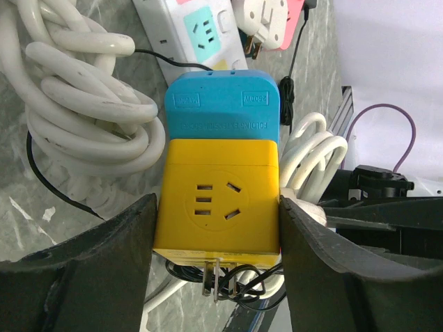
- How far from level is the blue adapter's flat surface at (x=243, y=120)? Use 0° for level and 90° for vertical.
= 58°
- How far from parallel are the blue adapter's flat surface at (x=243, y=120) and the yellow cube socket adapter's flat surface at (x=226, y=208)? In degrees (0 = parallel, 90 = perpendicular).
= 36°
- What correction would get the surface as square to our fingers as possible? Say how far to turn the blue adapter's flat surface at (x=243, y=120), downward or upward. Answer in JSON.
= {"turn": "down", "degrees": 38}
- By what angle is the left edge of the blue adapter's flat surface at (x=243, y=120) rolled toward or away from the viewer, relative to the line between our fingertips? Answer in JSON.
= {"direction": "away", "degrees": 2}
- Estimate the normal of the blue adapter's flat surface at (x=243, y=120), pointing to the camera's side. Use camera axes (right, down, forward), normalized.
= x=-0.07, y=0.21, z=-0.97
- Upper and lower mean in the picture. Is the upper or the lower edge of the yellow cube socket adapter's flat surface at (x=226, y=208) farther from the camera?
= upper
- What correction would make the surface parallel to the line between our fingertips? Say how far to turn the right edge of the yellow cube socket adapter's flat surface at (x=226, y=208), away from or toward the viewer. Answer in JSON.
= {"turn": "none", "degrees": 0}
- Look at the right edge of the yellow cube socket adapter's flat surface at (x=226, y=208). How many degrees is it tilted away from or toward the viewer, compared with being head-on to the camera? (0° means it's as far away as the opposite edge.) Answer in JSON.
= {"direction": "toward", "degrees": 1}
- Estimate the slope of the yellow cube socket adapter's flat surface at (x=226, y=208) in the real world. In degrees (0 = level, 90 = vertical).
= 62°
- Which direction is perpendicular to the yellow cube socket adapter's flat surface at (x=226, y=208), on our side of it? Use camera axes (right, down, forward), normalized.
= x=-0.04, y=-0.40, z=-0.92
